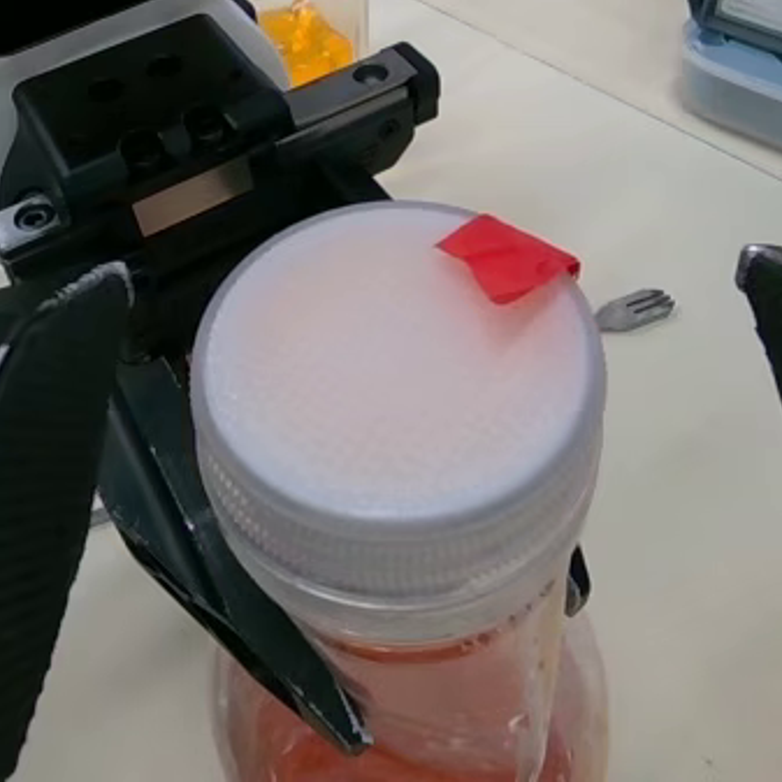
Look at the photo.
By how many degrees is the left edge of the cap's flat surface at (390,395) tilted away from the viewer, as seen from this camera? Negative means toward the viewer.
4

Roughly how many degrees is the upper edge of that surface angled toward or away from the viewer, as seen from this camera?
Away by 36°

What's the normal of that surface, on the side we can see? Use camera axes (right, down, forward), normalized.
x=-0.05, y=-0.59, z=-0.81

